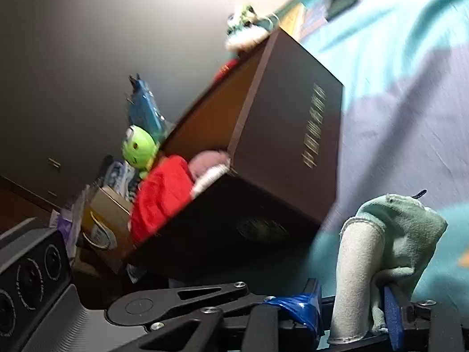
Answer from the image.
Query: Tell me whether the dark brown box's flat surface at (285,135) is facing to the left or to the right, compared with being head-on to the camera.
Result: right
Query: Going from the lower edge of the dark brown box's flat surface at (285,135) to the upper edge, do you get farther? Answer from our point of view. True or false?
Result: true
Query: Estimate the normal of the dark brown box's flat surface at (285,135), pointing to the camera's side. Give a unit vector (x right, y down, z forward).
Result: [0.55, -0.35, -0.76]
